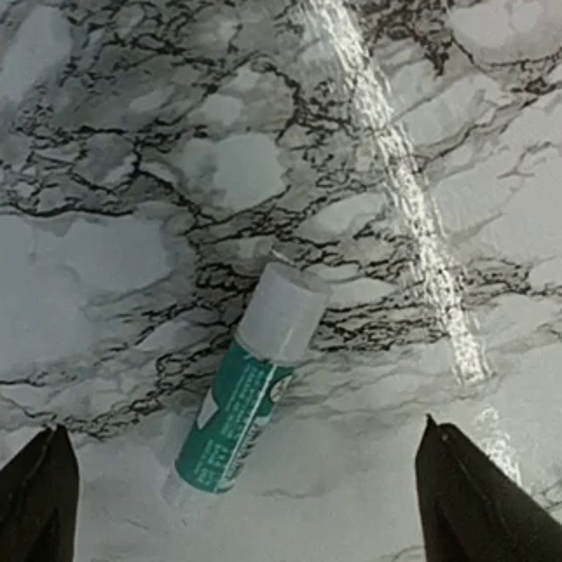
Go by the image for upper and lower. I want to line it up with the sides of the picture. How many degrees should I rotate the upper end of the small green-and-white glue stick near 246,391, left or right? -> Turn it 28 degrees left.
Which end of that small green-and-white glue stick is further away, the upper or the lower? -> Lower.
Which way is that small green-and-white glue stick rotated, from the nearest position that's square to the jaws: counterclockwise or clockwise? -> Clockwise.
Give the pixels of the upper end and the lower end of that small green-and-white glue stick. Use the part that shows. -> 305,274 and 183,508
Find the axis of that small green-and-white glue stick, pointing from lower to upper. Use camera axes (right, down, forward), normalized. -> [0.42, -0.88, -0.23]
